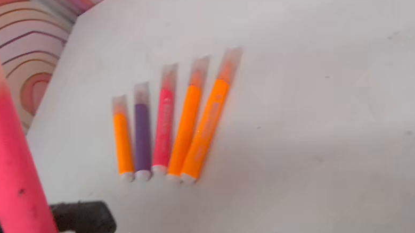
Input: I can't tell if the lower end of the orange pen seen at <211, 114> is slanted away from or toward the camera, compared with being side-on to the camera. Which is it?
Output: Toward.
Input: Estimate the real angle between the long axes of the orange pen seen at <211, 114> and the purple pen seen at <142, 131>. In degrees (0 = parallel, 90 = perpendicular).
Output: 36°.
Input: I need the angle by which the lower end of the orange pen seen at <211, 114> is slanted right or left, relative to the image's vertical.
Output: 20° left.
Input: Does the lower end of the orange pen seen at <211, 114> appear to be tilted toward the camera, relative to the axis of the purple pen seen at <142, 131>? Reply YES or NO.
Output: NO
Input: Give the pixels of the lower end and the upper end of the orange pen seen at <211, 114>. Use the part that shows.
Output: <186, 183> and <236, 47>
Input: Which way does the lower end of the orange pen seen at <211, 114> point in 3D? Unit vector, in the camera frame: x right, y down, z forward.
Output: (-0.34, 0.87, -0.36)
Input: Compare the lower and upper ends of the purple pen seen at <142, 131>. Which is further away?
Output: Upper.
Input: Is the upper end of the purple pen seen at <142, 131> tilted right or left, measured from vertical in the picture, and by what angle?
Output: 2° left.
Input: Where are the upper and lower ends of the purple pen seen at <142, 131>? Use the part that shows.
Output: <140, 82> and <143, 180>
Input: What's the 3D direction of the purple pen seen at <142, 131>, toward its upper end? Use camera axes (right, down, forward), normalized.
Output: (-0.15, -0.71, 0.69)
